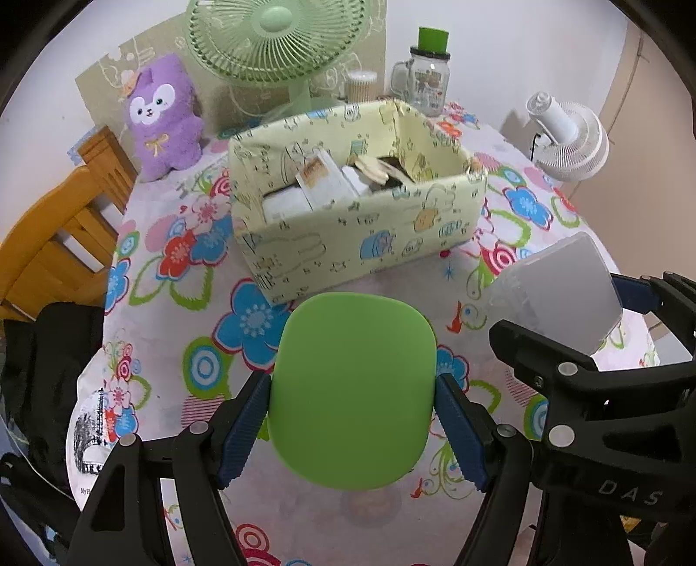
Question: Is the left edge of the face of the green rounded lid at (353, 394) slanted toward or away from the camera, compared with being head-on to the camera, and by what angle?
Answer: Toward by 1 degree.

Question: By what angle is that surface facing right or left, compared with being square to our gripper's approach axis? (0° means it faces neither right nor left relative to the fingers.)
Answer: Left by 1 degree.

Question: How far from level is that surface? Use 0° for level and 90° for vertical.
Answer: 4 degrees.

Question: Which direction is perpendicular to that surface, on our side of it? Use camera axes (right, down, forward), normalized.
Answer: [0.00, -0.44, -0.90]

